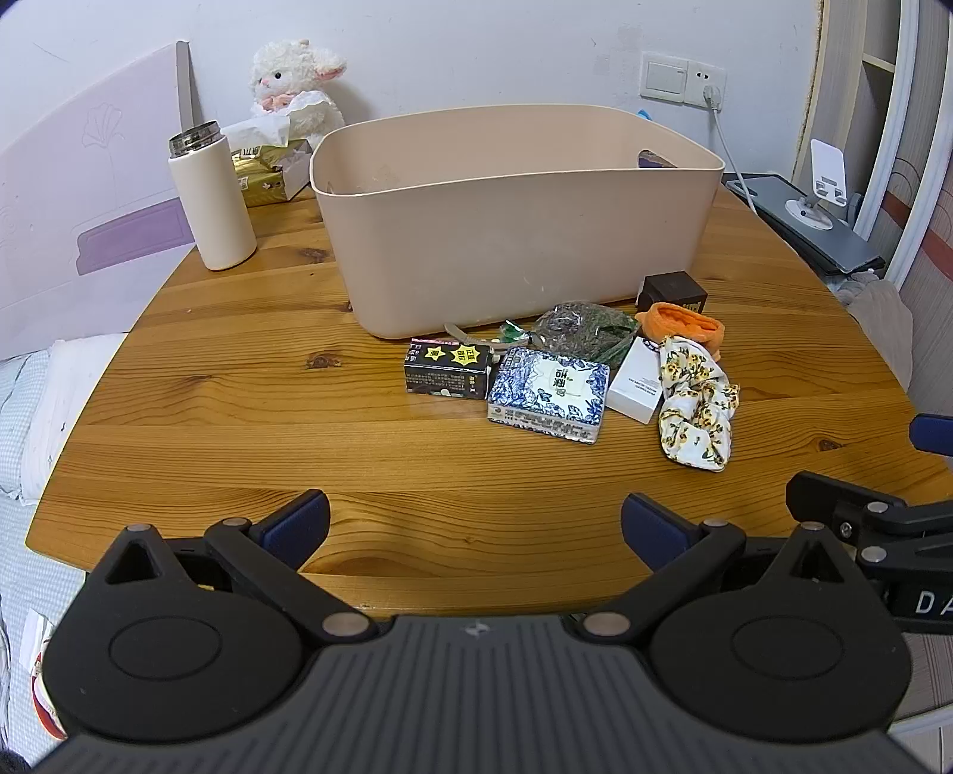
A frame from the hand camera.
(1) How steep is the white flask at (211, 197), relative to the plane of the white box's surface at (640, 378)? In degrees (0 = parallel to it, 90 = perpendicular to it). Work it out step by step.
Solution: Ends: lower (234, 267); upper (192, 127)
Axis, upper to lower (right, down, forward): [0.03, 0.69, 0.72]
Other normal: [0.00, -0.66, -0.75]
Result: 87°.
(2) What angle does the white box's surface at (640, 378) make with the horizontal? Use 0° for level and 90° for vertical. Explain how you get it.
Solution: Normal (right, down, forward): [0.00, -0.66, -0.75]
Up: [-0.03, -0.68, -0.73]
Result: 2°.
